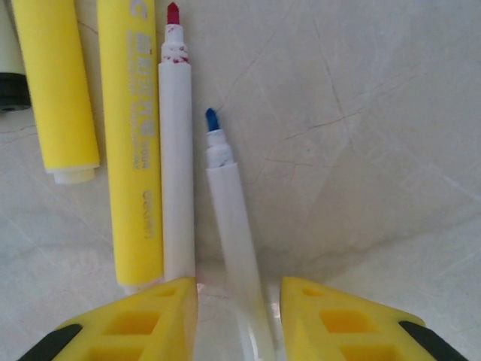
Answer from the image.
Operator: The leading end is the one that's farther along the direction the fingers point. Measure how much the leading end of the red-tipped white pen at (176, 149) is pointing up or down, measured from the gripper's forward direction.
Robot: up by 73°
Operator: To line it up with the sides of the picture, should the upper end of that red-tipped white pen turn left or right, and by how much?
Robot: turn it right by 1°
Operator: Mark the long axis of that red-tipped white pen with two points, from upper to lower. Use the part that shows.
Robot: (174, 5) and (179, 279)
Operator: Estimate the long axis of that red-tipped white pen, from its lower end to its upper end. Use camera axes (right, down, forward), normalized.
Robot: [0.01, -0.99, -0.14]
